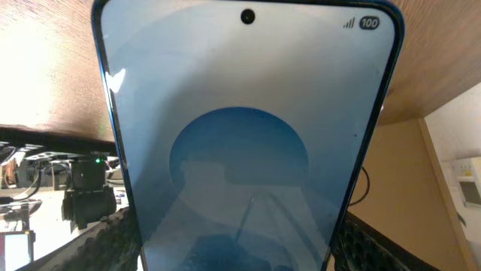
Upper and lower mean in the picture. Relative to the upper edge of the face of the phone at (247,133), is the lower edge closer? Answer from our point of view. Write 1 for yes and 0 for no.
0

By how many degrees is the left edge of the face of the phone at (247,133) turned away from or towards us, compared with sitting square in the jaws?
1° away from us

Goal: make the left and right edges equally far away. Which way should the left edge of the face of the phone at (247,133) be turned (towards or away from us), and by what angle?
0°

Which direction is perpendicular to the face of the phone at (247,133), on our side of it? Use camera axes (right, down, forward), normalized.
(-0.03, 0.41, -0.91)

